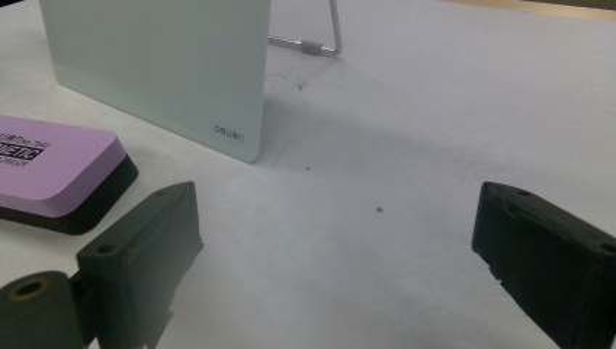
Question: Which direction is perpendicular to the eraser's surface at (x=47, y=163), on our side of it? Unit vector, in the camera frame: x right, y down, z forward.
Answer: [-0.05, -0.70, -0.72]

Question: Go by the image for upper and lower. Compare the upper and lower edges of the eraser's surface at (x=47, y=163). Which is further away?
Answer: upper

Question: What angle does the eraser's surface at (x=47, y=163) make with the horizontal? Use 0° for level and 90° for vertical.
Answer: 0°

